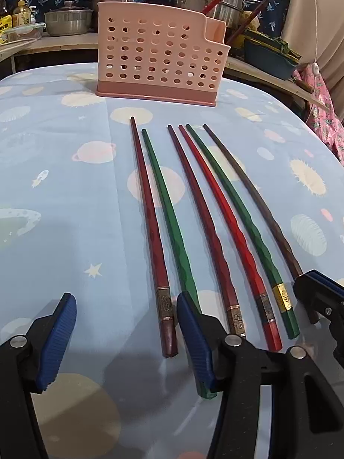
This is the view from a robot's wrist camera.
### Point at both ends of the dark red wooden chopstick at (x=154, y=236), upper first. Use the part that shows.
(x=131, y=117) and (x=171, y=357)

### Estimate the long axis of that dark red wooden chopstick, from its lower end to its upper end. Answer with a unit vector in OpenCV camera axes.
(-0.18, -0.81, 0.55)

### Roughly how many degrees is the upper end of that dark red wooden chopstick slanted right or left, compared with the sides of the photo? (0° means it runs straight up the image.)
9° left

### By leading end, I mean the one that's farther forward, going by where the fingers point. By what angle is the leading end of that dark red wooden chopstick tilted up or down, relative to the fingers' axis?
41° up

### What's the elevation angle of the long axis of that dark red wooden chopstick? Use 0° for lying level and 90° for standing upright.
0°

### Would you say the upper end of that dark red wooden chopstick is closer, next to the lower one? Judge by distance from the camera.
No

